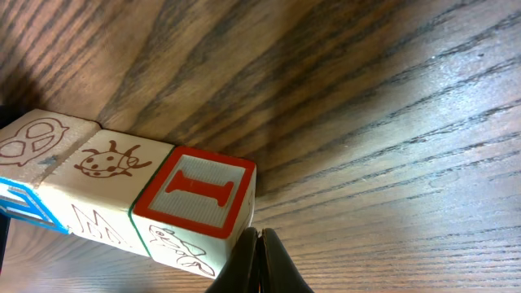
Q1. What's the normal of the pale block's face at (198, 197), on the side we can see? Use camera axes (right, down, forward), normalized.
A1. [0.09, -0.70, -0.71]

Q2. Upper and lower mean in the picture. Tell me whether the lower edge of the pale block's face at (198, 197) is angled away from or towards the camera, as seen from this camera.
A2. Towards the camera.

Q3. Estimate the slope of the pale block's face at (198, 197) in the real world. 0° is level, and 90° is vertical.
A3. 87°.

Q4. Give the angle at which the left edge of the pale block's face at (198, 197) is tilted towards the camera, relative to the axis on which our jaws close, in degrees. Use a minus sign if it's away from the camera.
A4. 5

